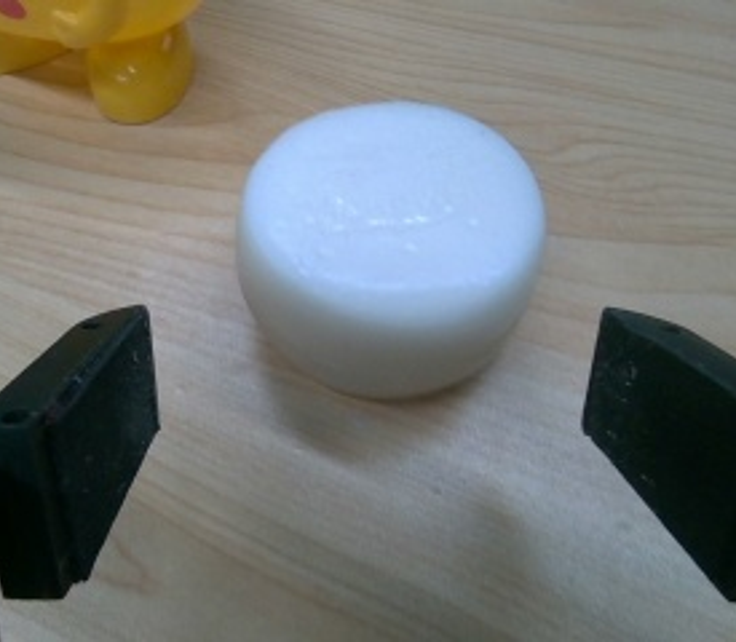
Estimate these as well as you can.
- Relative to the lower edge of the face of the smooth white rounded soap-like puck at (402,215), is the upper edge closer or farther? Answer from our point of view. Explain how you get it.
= Normal (right, down, forward): x=0.06, y=-0.46, z=-0.88
Result: Farther.
